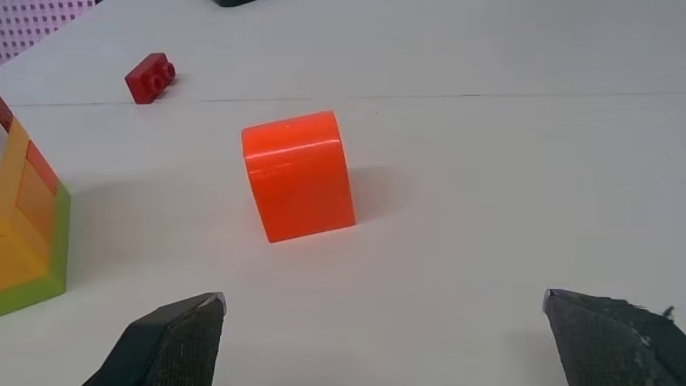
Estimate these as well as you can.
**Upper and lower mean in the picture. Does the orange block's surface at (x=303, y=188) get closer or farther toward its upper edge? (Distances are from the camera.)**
closer

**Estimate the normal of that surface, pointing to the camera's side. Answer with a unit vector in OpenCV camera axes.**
(0.13, 0.40, -0.91)

